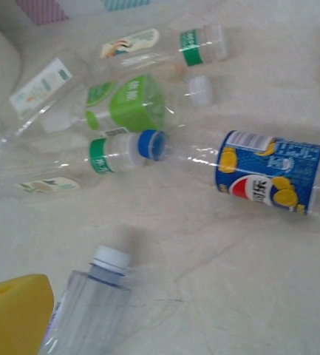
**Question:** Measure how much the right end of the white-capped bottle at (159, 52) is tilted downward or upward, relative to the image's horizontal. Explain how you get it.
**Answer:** Ends: right (227, 43); left (89, 62)
Result: 8° up

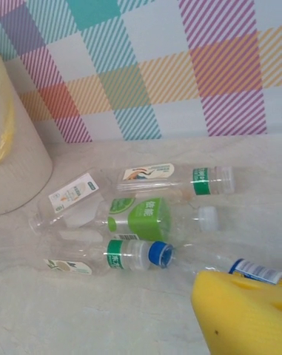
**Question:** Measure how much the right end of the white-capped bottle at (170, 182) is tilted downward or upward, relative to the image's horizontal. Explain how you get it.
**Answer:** Ends: right (234, 182); left (115, 182)
Result: 0°

